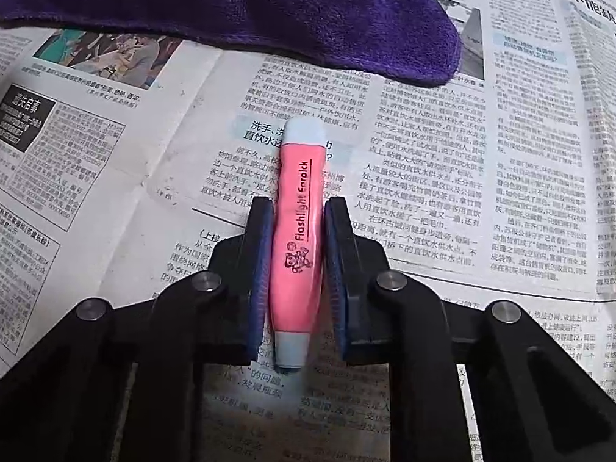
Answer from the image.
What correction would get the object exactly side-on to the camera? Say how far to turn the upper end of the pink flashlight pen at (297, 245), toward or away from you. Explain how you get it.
Ends: upper (303, 118); lower (289, 370)
Axis, lower to upper (right, down, forward): (0.04, -0.96, 0.27)
Result: Turn it 15° toward me

